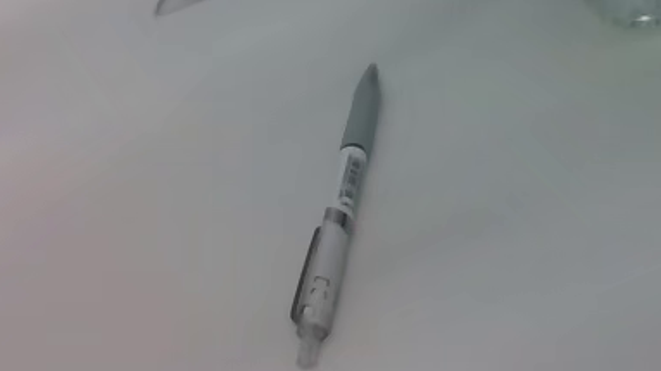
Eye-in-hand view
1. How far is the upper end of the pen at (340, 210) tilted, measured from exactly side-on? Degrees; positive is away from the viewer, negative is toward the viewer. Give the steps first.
Ends: upper (376, 64); lower (301, 367)
Axis, lower to upper (right, down, forward): [0.18, -0.73, 0.66]
Result: 41
